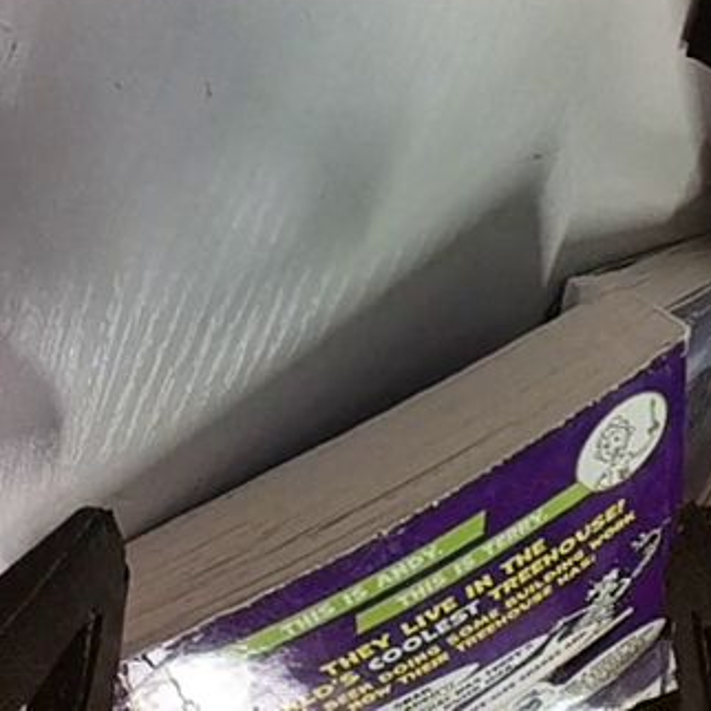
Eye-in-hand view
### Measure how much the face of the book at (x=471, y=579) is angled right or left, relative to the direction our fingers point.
28° right

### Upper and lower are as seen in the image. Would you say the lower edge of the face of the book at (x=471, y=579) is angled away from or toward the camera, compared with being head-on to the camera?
away

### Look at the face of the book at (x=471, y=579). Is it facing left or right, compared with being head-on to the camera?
right

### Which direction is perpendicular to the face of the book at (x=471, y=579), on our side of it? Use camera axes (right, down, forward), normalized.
x=0.41, y=0.50, z=-0.76

